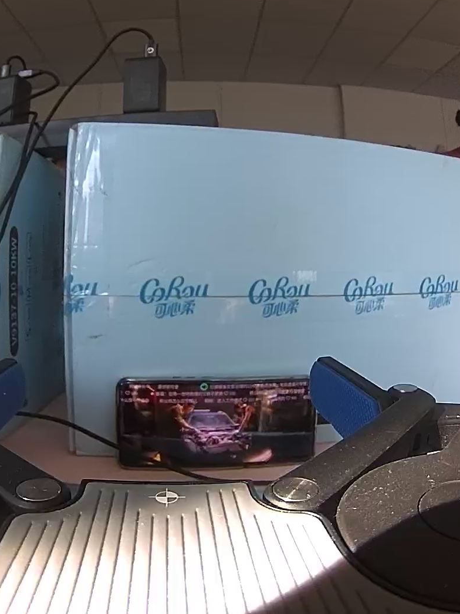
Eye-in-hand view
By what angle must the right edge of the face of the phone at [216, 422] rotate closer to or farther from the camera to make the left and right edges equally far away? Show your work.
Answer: Normal (right, down, forward): [0.15, -0.11, -0.98]
Result: Turn it closer to the camera by 7 degrees
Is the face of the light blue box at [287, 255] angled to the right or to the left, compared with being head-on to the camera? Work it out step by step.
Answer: Normal (right, down, forward): [0.25, 0.08, -0.97]
Result: Right
